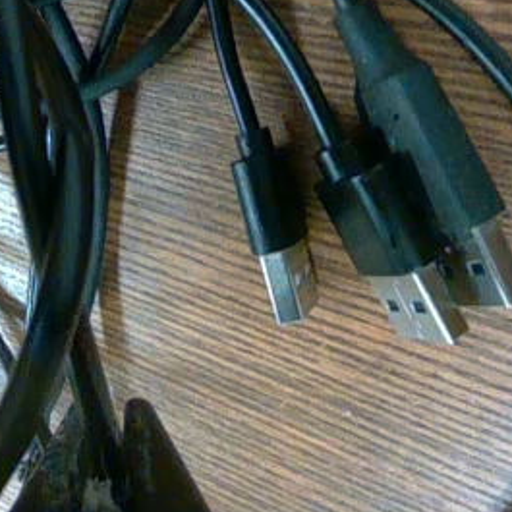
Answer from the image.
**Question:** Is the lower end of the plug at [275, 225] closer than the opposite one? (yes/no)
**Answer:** no

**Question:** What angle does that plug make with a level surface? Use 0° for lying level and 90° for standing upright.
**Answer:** 0 degrees

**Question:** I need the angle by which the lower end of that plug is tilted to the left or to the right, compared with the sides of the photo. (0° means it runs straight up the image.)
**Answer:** 15 degrees right

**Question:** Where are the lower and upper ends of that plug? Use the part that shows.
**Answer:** [302, 321] and [250, 132]

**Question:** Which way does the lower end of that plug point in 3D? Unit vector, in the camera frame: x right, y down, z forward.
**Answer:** (0.25, 0.94, 0.21)

